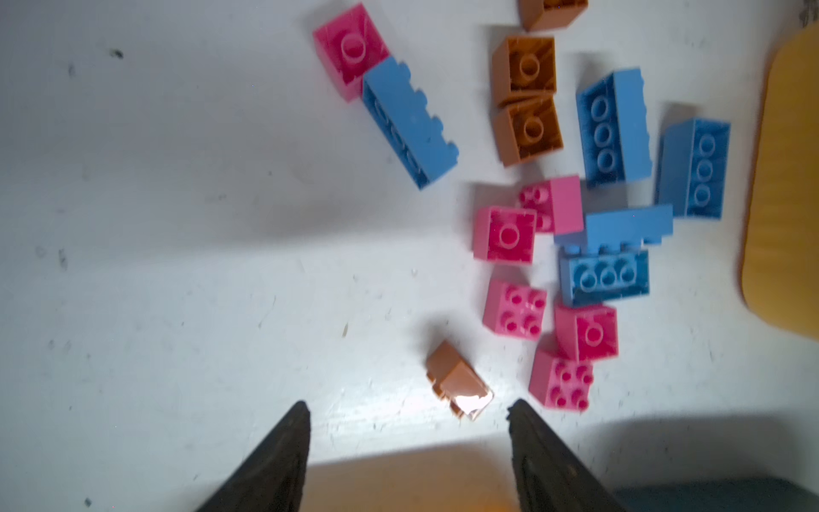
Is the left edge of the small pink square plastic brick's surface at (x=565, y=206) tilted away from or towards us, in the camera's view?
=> Towards.
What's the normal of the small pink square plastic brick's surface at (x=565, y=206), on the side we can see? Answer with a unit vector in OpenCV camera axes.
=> x=0.16, y=0.09, z=-0.98
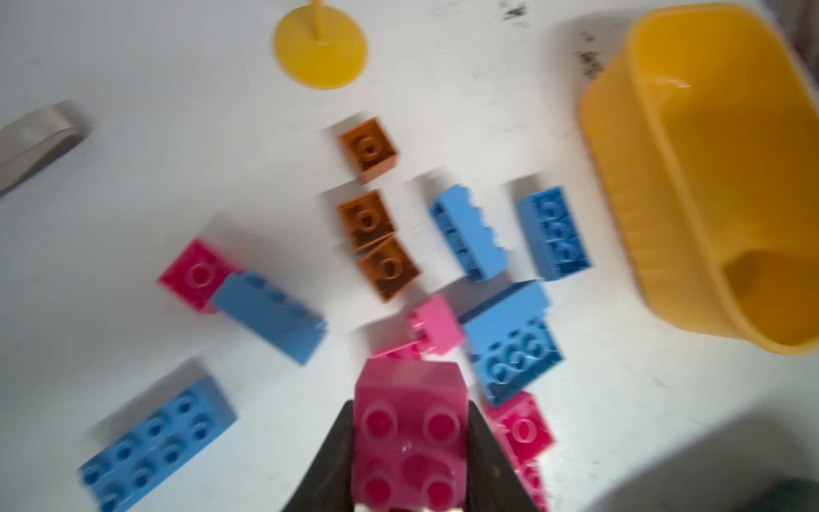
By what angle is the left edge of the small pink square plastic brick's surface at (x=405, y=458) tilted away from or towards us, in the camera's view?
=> 0 degrees.
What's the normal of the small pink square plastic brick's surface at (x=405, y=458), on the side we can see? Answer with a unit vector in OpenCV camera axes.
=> x=0.01, y=-0.15, z=-0.99
